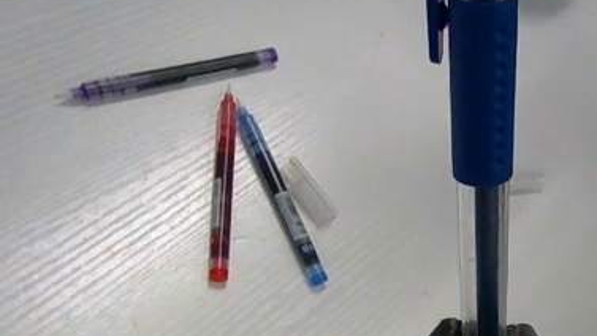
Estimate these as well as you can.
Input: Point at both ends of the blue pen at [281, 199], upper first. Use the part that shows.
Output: [238, 107] and [322, 285]
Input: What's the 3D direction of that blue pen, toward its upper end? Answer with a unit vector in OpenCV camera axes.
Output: x=-0.38, y=-0.85, z=0.38
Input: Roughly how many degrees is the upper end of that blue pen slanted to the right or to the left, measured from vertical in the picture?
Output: Left by 25°
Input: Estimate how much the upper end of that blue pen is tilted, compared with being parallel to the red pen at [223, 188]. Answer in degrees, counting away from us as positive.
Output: -6
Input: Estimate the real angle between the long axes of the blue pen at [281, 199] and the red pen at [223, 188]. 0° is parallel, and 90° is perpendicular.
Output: 25°
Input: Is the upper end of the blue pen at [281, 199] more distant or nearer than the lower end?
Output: More distant
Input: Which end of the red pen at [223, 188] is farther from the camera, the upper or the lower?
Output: Upper
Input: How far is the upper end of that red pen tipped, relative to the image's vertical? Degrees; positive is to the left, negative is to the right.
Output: -4
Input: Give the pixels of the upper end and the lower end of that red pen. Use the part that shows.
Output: [230, 91] and [216, 283]
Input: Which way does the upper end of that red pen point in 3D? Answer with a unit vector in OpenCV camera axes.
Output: x=0.04, y=-0.87, z=0.49
